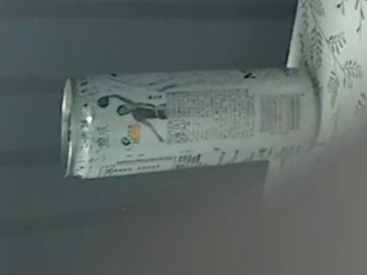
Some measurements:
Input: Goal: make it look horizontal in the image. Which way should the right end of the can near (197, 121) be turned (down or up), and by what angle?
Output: Turn it down by 3 degrees
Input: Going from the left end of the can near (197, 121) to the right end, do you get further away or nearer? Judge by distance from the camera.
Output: Further away
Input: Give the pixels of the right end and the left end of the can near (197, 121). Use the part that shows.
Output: (319, 113) and (60, 129)
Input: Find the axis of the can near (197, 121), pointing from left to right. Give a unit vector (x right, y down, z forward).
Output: (0.97, -0.03, 0.22)
